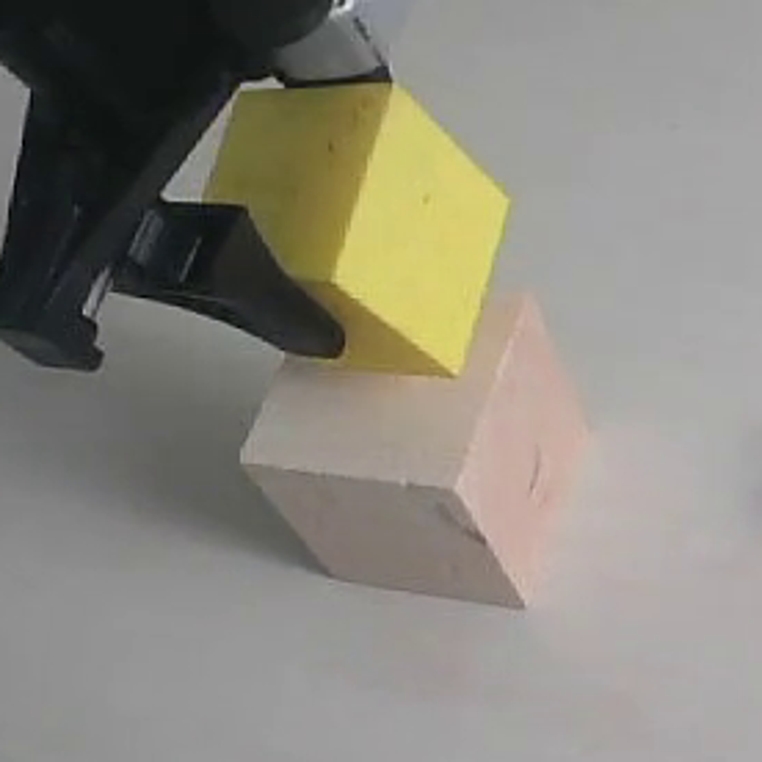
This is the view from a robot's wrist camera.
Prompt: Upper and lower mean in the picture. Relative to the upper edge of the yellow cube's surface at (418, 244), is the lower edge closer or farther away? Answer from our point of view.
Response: Farther away.

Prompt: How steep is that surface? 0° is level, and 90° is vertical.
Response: 87°.

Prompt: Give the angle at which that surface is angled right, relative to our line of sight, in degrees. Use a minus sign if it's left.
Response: 51

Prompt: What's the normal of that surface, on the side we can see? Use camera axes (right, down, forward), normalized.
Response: x=0.75, y=0.22, z=-0.63

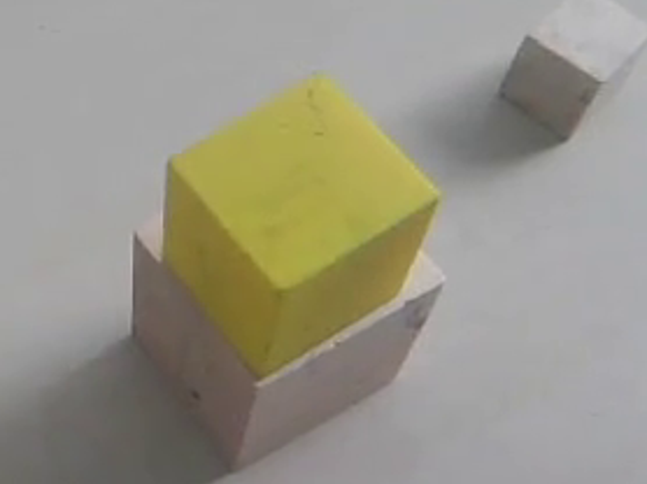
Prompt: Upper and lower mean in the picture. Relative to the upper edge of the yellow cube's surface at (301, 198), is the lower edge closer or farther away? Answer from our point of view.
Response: Closer.

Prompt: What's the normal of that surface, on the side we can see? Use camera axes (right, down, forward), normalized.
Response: x=0.12, y=-0.52, z=-0.84

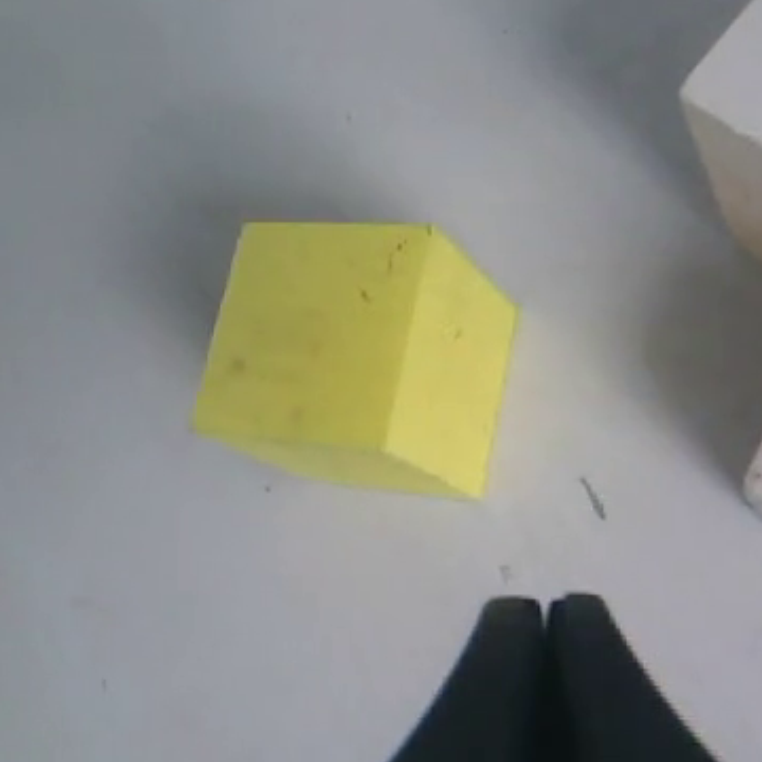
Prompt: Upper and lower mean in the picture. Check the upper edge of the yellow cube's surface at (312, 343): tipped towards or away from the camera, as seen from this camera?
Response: Away.

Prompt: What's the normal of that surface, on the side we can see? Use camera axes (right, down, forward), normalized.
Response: x=-0.47, y=-0.31, z=-0.82

